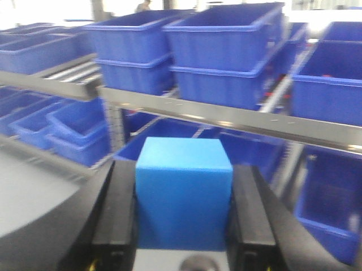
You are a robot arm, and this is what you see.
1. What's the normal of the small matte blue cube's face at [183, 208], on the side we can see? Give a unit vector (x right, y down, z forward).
x=0.02, y=0.46, z=-0.89
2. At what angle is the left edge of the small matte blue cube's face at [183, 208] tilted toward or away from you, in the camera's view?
2° toward
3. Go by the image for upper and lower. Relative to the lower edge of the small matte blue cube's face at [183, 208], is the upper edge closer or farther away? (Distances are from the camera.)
closer
